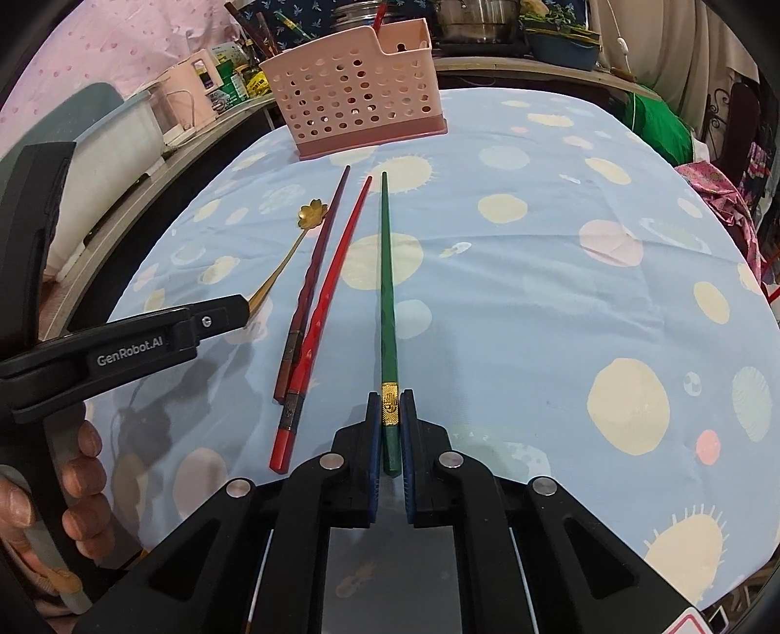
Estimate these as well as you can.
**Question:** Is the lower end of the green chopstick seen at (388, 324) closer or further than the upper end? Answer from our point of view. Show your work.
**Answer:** Ends: lower (392, 477); upper (384, 171)
Axis, upper to lower (right, down, forward): (0.03, 0.78, -0.63)
Result: closer

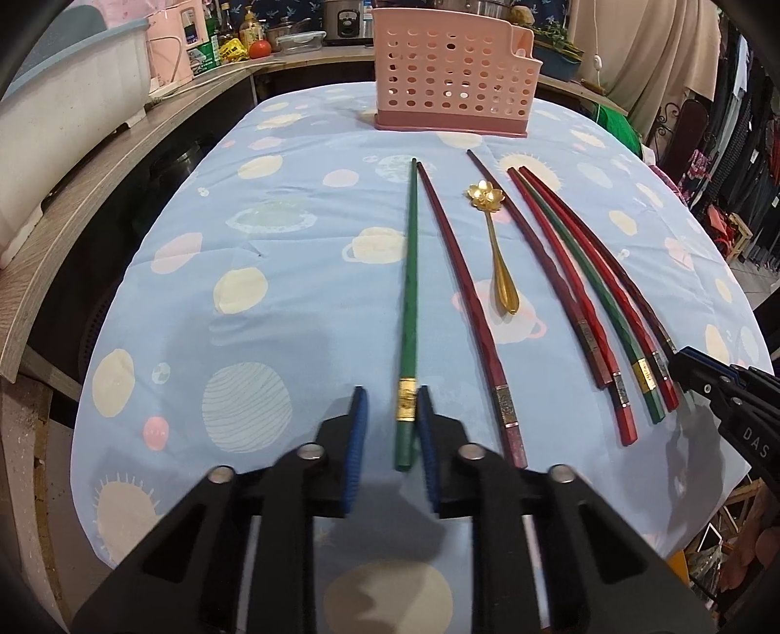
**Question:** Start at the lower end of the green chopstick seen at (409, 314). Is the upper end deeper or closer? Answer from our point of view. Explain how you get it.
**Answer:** Ends: upper (413, 158); lower (402, 471)
Axis, lower to upper (right, down, forward): (0.06, -0.84, 0.55)
Result: deeper

